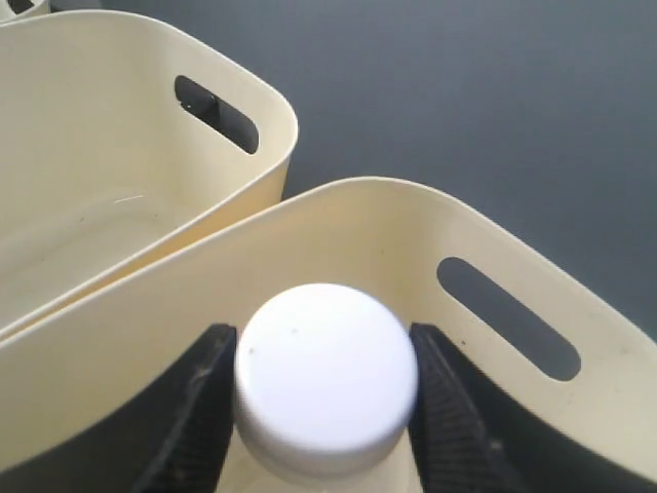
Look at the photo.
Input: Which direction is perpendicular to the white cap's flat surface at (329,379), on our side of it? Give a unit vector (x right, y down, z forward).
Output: x=0.12, y=-0.66, z=-0.74
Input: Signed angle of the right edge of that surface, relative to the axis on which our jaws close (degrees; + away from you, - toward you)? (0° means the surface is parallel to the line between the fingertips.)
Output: 5
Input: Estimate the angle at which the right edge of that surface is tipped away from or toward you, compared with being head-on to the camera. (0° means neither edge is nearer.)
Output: Away from me by 8 degrees.
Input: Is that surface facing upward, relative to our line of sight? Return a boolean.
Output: True
